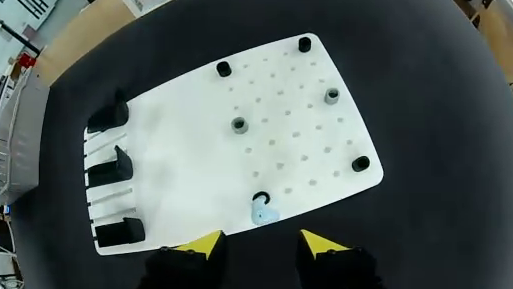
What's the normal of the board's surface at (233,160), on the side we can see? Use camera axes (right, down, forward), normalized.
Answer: [-0.15, -0.27, -0.95]
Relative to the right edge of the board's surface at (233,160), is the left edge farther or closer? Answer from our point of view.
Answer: Farther
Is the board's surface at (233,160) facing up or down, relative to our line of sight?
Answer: Up
